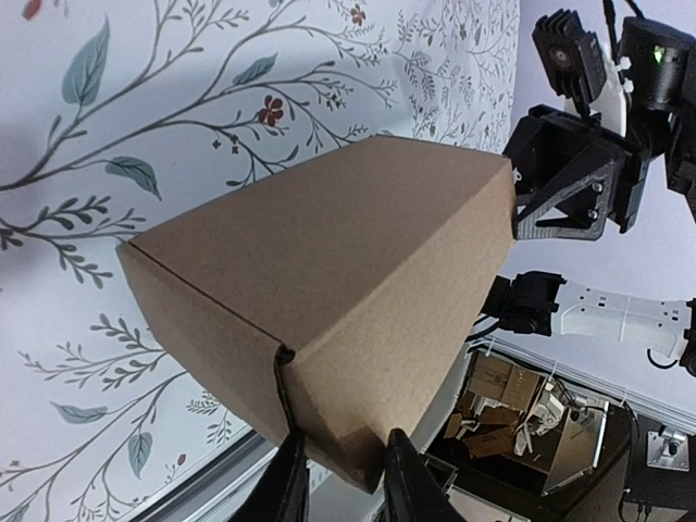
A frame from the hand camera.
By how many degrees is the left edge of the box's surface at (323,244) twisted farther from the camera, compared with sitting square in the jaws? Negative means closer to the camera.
3
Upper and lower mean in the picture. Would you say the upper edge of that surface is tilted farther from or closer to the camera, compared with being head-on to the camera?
Farther.
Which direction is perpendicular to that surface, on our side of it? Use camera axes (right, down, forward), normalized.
x=-0.05, y=-0.85, z=-0.53
